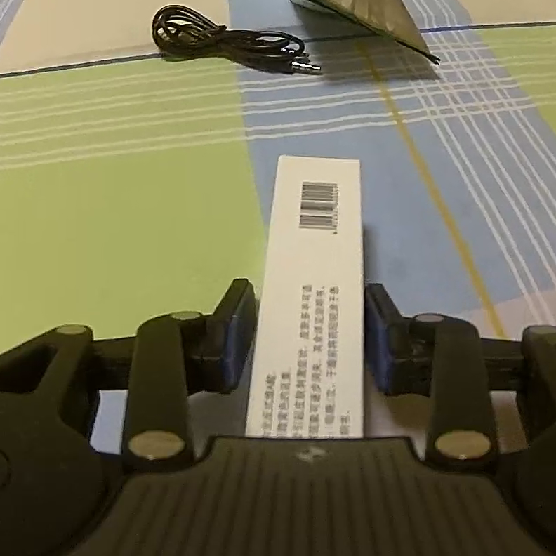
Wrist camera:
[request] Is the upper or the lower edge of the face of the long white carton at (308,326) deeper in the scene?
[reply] Upper.
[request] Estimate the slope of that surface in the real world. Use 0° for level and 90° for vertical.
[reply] 1°.
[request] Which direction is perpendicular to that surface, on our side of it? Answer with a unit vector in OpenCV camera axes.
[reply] x=-0.03, y=-0.52, z=-0.85
